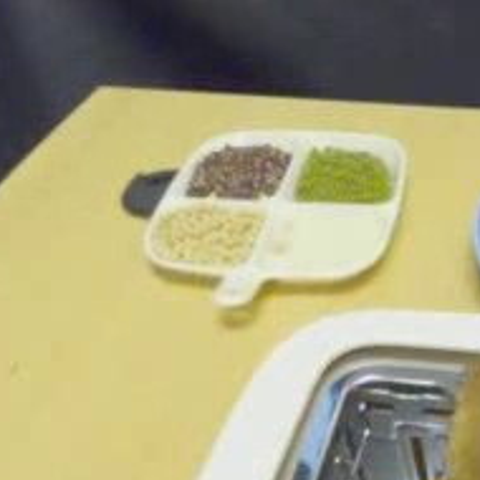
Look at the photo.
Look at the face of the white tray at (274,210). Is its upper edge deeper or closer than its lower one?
deeper

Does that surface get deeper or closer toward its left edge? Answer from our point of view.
deeper

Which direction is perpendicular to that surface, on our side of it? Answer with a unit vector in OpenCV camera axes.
(-0.13, -0.76, -0.64)

